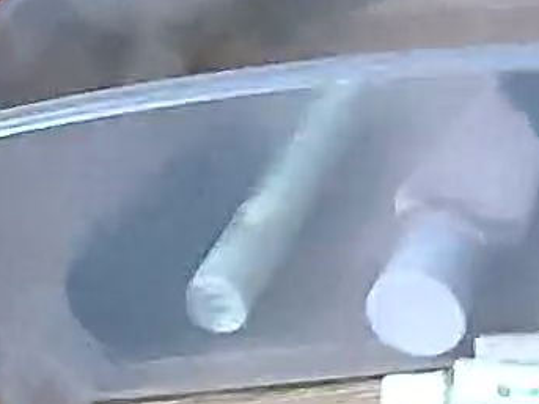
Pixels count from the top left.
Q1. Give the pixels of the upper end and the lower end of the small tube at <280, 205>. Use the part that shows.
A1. <358, 82> and <206, 331>

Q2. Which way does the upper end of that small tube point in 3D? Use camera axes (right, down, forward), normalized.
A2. [0.43, -0.71, -0.56]

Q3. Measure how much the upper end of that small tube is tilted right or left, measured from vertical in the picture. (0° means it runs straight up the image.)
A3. 31 degrees right

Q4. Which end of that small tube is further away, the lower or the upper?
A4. the lower end

